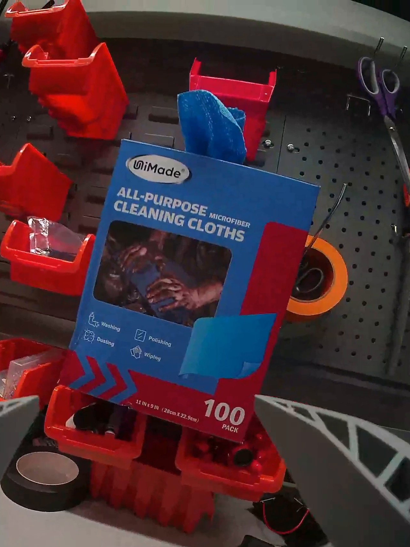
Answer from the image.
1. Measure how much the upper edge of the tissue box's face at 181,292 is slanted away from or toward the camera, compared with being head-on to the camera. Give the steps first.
Normal (right, down, forward): x=0.04, y=-0.07, z=-1.00
Result: 1° away from the camera.
